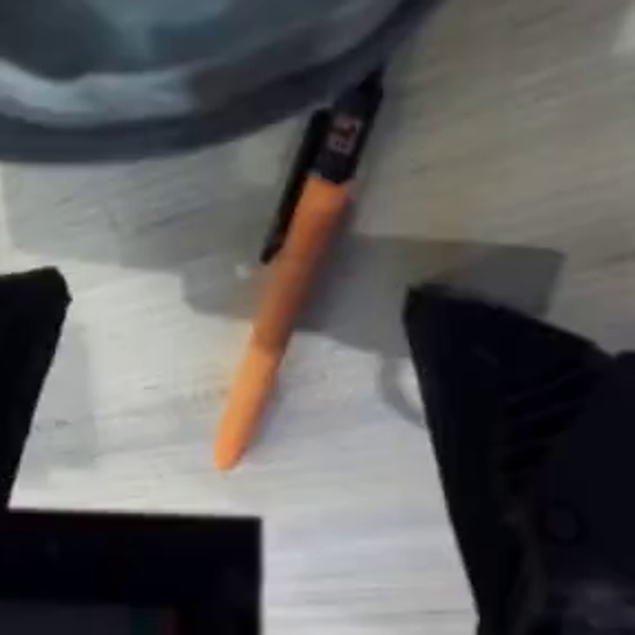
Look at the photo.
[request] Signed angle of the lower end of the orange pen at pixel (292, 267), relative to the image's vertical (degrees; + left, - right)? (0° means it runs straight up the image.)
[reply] 18
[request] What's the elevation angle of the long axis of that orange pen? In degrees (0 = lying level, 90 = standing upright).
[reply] 0°.
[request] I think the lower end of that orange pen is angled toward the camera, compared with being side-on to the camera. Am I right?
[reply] No.
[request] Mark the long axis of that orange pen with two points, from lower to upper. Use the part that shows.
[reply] (226, 470) and (359, 65)
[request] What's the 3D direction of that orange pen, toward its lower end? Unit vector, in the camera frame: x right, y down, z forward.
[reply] x=-0.27, y=0.71, z=0.65
